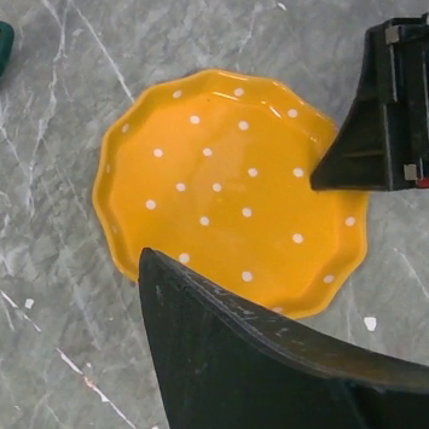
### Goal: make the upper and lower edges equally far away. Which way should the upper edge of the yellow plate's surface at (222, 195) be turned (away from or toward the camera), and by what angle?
turn it 16 degrees toward the camera

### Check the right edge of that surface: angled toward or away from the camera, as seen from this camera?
away from the camera

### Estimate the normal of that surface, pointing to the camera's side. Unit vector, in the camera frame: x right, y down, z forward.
(0.30, -0.23, -0.93)

